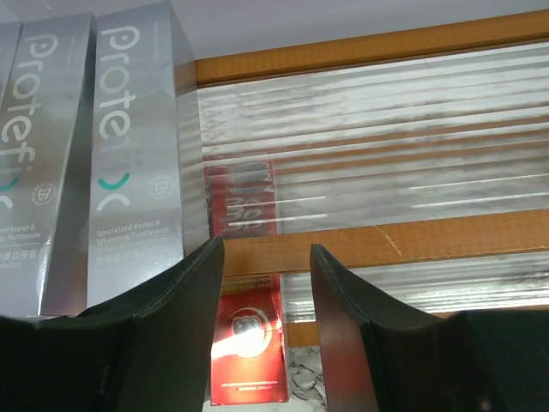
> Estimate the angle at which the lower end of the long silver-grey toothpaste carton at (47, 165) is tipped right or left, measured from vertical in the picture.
3 degrees left
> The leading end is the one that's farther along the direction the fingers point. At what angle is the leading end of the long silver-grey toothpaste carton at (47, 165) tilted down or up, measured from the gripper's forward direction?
22 degrees up
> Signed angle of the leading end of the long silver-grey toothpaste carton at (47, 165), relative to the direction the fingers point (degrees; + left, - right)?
10
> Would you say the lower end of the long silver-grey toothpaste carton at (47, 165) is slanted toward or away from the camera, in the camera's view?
toward
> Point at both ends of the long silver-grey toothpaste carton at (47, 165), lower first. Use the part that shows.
(39, 318) and (55, 2)
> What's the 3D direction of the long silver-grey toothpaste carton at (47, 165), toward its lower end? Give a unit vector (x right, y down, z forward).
x=0.16, y=0.93, z=-0.32
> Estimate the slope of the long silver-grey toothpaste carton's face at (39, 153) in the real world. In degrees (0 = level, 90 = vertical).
2 degrees
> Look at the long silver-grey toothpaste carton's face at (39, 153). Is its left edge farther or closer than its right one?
farther
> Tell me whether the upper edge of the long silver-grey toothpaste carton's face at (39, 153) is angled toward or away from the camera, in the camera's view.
away
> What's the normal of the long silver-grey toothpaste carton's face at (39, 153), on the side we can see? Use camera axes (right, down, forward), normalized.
x=-0.11, y=-0.34, z=-0.94
